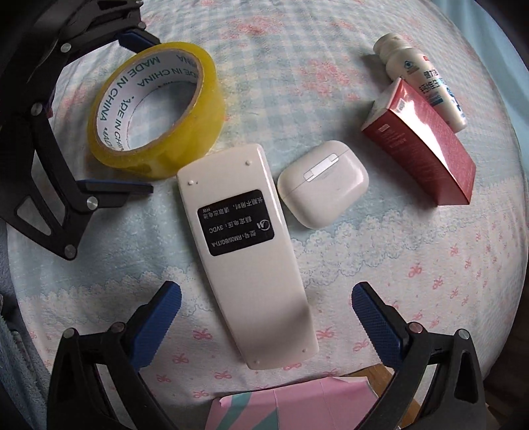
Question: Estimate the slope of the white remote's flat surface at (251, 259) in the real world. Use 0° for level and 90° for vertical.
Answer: 3 degrees.

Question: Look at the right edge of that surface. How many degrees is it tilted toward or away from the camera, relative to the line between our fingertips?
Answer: 1 degree away.

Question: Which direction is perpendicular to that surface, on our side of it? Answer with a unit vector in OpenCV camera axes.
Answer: (0.02, 0.04, -1.00)

